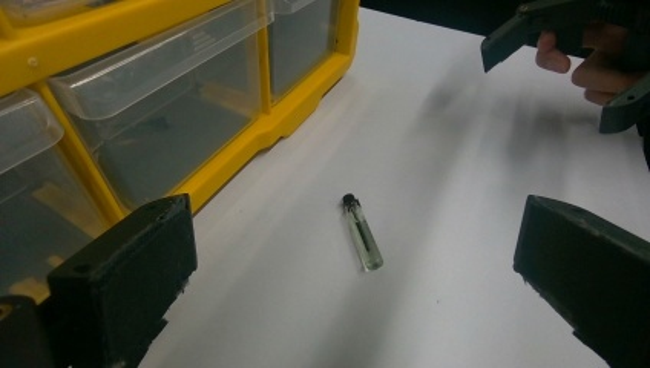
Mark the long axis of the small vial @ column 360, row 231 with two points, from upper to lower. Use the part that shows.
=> column 346, row 194 and column 375, row 269
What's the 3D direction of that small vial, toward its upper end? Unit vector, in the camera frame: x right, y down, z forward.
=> (-0.25, -0.75, 0.62)
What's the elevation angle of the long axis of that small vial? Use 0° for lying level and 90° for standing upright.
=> 2°
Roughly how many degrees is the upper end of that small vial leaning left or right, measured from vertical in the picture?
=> left by 21°
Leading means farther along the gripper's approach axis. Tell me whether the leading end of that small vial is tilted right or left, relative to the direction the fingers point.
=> left
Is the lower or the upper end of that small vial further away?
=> the upper end
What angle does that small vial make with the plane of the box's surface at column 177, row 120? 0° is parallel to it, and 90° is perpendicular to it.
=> 41°
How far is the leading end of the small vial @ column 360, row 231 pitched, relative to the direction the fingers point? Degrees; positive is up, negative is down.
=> 33
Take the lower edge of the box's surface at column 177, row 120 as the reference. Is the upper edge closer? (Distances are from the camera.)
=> yes
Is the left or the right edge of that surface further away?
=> the right edge
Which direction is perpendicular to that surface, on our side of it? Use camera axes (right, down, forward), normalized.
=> (0.89, 0.38, -0.25)
